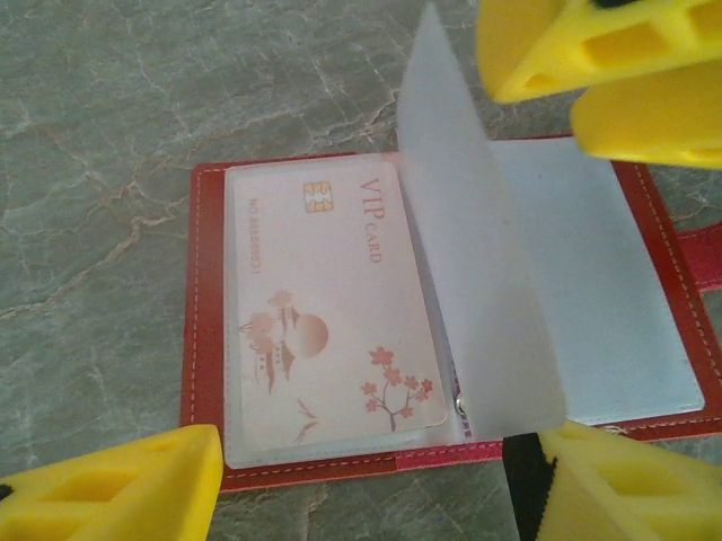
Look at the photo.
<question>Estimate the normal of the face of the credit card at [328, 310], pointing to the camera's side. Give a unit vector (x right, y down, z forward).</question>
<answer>x=0.01, y=-0.40, z=-0.92</answer>
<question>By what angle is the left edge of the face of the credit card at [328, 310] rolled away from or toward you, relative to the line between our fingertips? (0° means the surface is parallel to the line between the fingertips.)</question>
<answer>toward by 1°</answer>
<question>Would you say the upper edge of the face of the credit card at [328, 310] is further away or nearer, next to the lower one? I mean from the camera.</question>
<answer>further away</answer>
